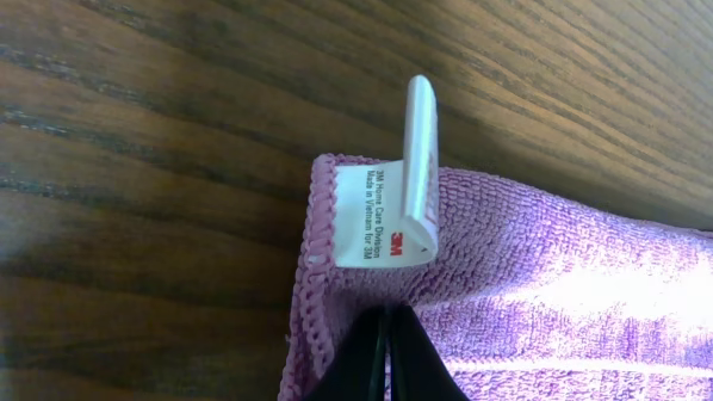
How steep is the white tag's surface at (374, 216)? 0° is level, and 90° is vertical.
33°

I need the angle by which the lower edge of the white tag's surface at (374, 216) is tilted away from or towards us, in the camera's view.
Towards by 6°

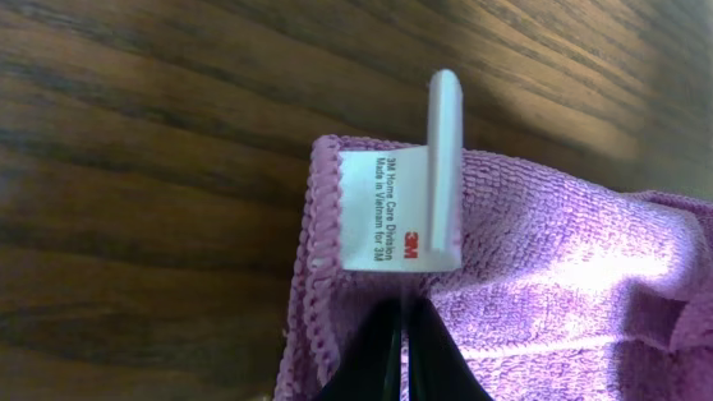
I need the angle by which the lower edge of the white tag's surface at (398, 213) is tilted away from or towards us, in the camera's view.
Away by 2°

